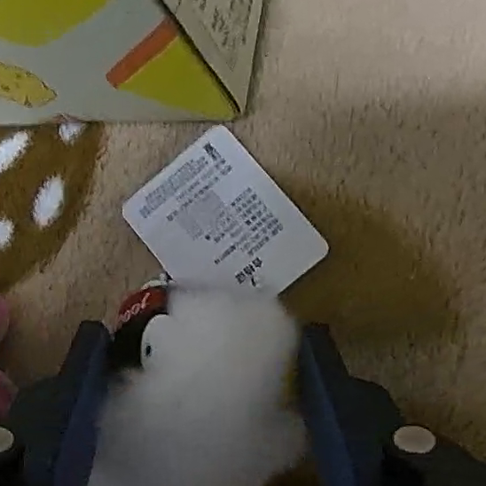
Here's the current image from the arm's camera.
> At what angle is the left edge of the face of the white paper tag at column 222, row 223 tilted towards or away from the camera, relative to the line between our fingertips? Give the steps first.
Normal (right, down, forward): [-0.26, -0.21, -0.94]
Line between the fingertips: [1.00, 0.00, 0.08]
Result: 19° away
